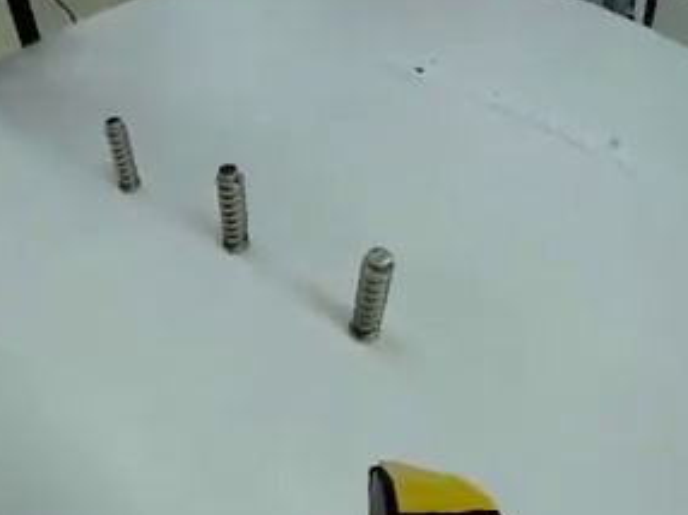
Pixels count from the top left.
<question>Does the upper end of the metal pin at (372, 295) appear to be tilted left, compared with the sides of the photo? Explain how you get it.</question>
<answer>Ends: upper (381, 248); lower (362, 341)
Result: Nope</answer>
